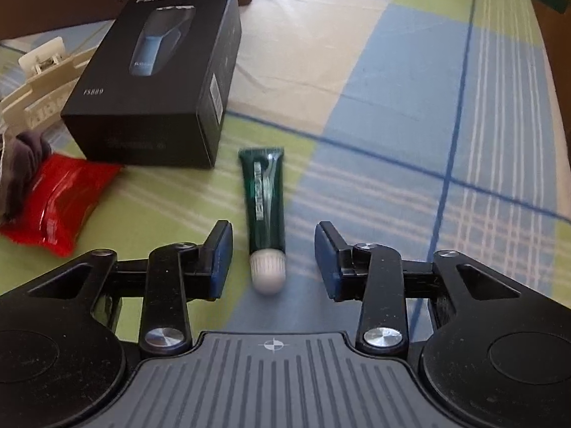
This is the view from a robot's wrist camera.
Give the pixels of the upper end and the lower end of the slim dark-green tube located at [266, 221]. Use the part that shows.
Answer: [264, 147] and [268, 294]
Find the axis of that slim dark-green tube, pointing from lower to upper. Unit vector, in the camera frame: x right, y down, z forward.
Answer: (-0.05, -0.87, 0.49)
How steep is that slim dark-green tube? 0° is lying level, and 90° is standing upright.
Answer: 1 degree
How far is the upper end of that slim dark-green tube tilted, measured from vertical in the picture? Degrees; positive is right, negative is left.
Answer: -1
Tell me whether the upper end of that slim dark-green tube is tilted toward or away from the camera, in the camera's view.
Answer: away from the camera
